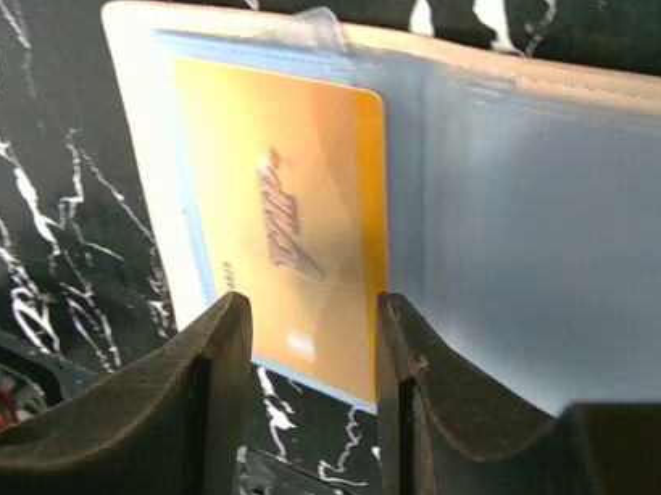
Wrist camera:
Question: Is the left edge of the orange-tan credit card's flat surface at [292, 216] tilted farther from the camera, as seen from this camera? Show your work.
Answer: Normal (right, down, forward): x=-0.56, y=0.49, z=-0.67
Result: yes

